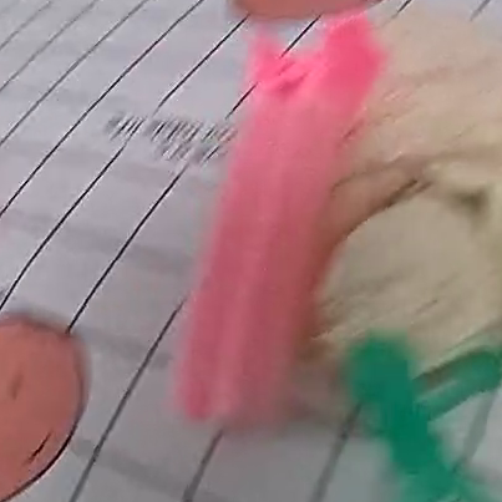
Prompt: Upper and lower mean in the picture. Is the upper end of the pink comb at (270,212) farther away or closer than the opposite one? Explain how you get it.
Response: Ends: upper (333,6); lower (225,425)
Axis, lower to upper (right, down, forward): x=0.20, y=-0.91, z=0.36
Result: farther away

